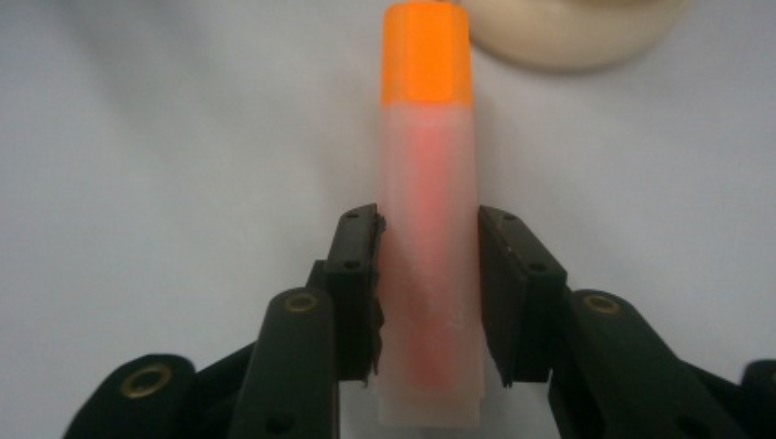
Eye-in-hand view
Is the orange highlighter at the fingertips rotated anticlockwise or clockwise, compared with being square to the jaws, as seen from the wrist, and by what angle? 0 degrees
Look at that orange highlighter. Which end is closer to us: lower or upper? lower
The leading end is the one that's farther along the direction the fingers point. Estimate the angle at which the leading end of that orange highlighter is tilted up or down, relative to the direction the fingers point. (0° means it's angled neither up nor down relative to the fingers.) up by 57 degrees
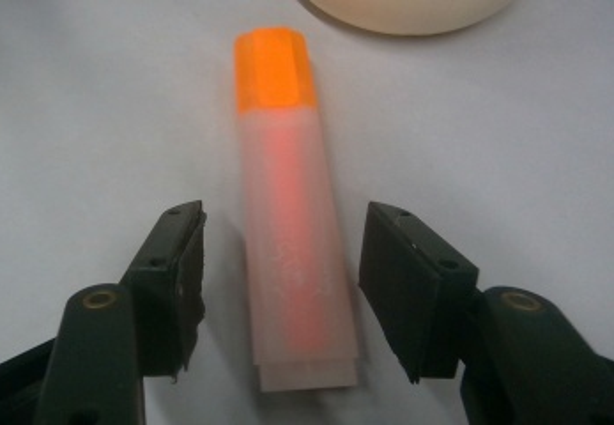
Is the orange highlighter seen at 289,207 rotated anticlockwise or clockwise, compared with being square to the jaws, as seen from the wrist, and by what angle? anticlockwise by 5 degrees
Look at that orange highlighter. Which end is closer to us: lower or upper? lower
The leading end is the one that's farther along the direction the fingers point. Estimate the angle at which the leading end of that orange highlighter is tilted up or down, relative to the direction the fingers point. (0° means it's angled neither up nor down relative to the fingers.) up by 50 degrees
